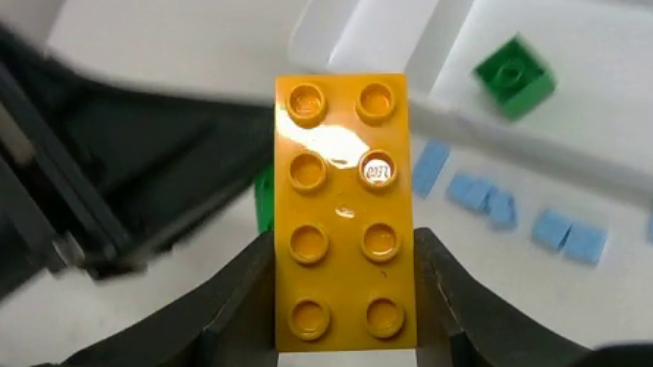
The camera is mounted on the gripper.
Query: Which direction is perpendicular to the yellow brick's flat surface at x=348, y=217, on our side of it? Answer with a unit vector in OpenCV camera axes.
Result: [-0.07, -0.12, -0.99]
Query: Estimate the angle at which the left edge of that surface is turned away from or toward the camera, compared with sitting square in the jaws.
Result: Toward the camera by 1 degree.
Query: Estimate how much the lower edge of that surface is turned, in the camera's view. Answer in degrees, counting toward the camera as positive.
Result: 4
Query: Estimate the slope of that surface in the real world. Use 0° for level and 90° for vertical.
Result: 32 degrees.
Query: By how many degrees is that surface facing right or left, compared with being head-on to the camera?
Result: Left by 2 degrees.
